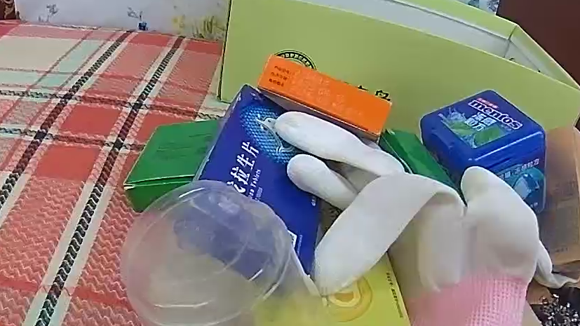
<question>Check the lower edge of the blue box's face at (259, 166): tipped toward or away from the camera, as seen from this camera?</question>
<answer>Toward</answer>
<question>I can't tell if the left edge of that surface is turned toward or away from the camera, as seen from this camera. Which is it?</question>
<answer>Toward</answer>
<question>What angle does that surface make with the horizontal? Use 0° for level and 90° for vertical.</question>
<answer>20 deg</answer>
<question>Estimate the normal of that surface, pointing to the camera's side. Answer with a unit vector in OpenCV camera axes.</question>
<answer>[0.53, -0.66, -0.52]</answer>
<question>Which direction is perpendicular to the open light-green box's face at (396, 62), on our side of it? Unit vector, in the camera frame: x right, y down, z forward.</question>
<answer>[-0.01, 0.57, -0.82]</answer>
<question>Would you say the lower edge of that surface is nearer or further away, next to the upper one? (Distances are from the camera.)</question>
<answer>Further away</answer>
